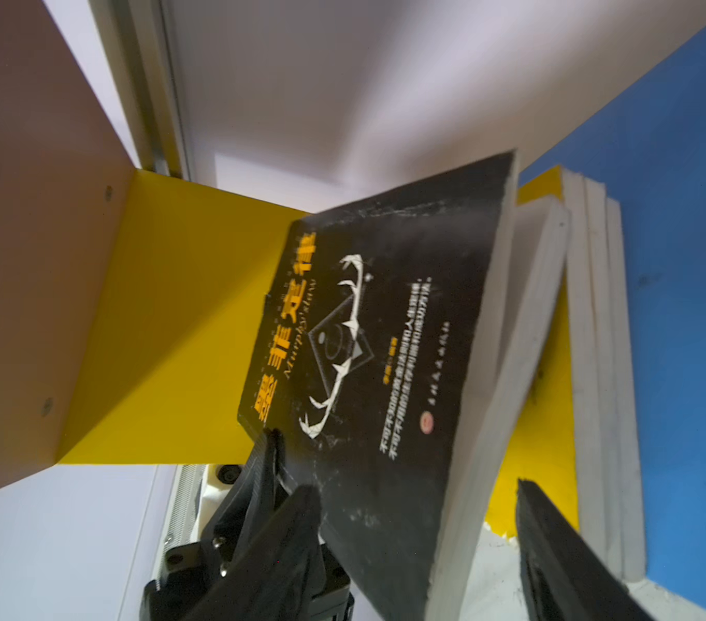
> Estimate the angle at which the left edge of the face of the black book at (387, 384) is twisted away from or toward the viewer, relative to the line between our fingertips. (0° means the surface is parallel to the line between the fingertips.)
49° away from the viewer
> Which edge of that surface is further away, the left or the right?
the left edge
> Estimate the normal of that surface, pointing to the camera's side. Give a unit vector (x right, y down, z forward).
x=-0.84, y=-0.21, z=-0.51
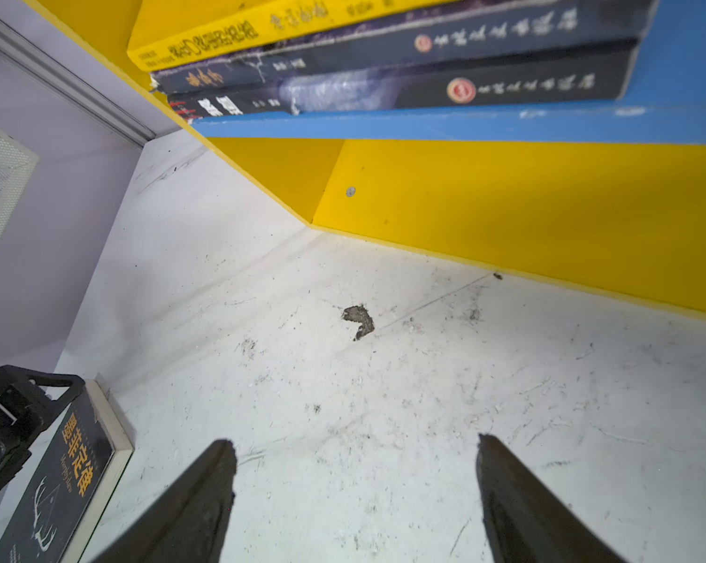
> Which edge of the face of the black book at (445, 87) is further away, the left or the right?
the left edge
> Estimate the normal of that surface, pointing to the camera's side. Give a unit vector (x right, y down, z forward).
x=-0.43, y=0.87, z=-0.26
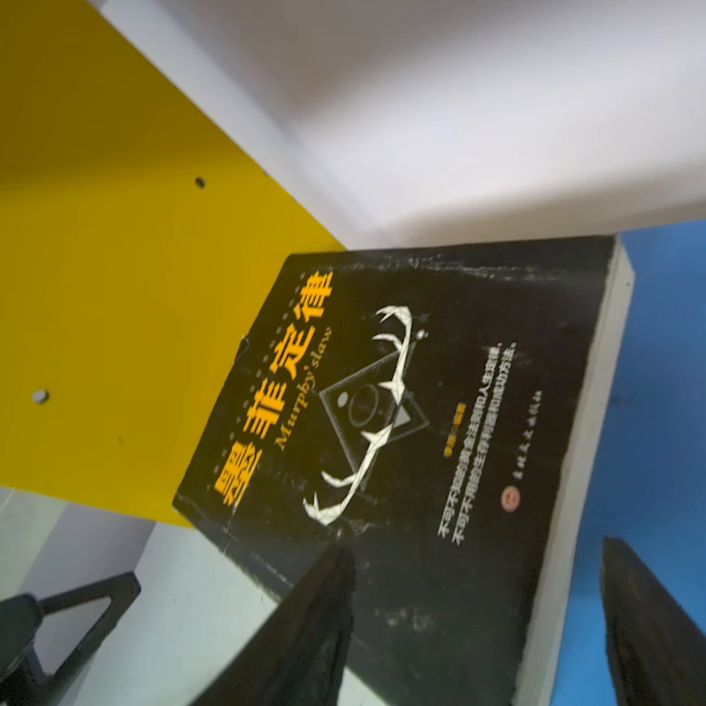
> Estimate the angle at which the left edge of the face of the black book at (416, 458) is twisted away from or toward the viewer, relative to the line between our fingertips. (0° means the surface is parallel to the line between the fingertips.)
32° away from the viewer
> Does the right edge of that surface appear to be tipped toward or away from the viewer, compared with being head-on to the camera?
toward the viewer
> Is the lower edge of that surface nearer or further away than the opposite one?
nearer
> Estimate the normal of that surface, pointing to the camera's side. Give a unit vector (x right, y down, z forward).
x=-0.71, y=-0.40, z=-0.58
